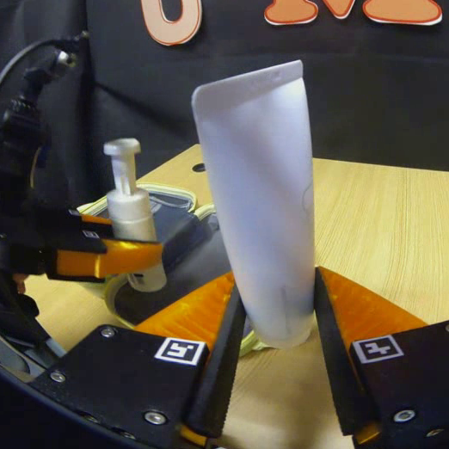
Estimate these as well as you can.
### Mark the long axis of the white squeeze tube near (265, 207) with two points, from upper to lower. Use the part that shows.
(250, 63) and (284, 348)

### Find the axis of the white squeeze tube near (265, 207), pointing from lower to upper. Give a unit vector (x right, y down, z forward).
[-0.15, -0.83, -0.54]

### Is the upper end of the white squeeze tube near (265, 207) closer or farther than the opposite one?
Closer.

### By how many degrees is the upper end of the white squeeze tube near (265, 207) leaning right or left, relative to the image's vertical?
Left by 7 deg.

